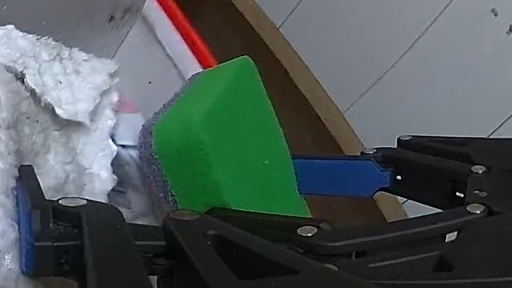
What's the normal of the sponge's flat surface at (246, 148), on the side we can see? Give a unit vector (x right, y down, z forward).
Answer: (0.87, -0.19, -0.45)
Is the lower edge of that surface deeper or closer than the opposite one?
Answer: Closer.
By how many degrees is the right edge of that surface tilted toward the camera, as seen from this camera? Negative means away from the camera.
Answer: -61
